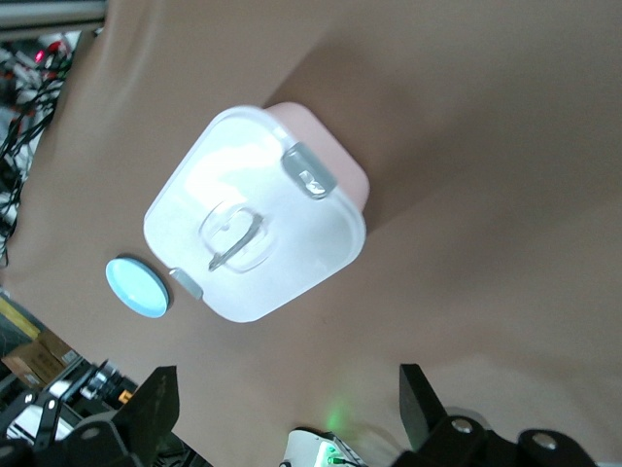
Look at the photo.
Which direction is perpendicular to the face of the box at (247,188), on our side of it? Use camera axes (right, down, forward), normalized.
[-0.37, 0.53, -0.76]
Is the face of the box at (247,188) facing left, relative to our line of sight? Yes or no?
yes
